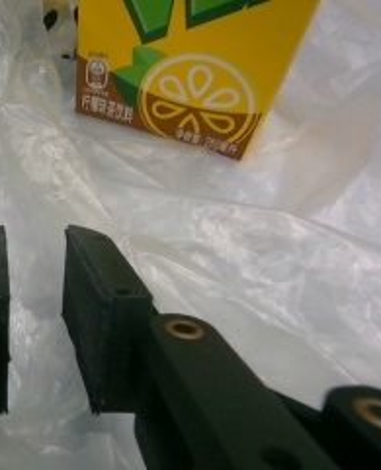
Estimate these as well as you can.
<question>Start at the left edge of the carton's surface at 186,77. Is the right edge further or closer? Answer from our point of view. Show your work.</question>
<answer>Normal (right, down, forward): [-0.30, 0.69, -0.66]
Result: Closer</answer>
